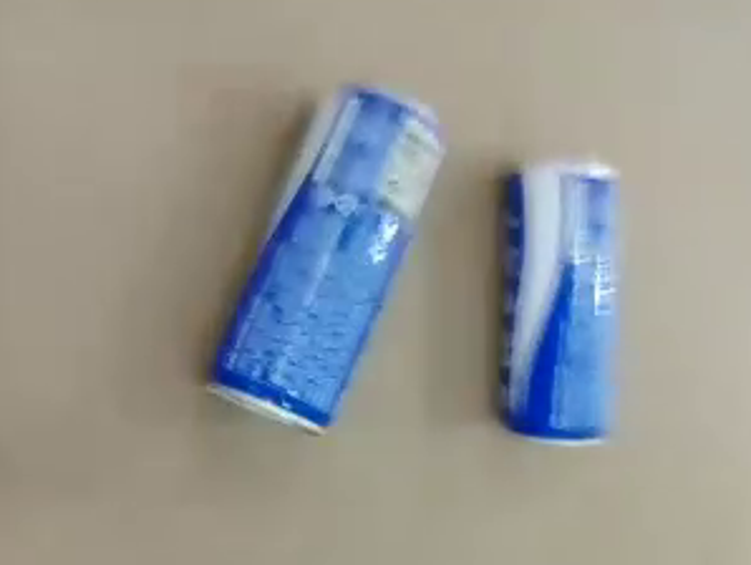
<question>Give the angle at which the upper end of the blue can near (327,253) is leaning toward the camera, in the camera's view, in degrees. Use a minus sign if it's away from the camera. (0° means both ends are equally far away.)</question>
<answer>-14</answer>
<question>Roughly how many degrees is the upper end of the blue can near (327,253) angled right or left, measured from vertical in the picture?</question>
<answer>right by 21 degrees</answer>
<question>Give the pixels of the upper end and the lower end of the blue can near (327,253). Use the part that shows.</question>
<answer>(389,92) and (266,415)</answer>
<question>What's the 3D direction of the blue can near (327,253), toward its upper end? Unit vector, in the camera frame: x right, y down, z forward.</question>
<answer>x=0.34, y=-0.91, z=0.22</answer>
